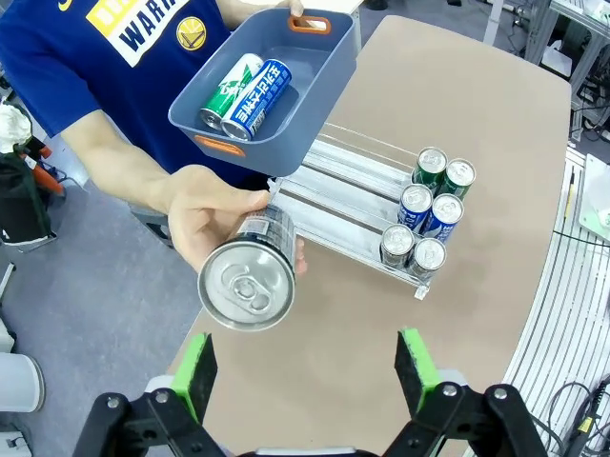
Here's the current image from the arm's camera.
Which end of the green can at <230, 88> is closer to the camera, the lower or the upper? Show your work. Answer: Ends: upper <256, 54>; lower <205, 123>
Axis, lower to upper (right, down, forward): [0.42, -0.86, 0.28]
Result: Lower.
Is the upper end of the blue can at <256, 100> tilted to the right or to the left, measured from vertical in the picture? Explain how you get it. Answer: Ends: upper <283, 63>; lower <231, 137>
Result: Right.
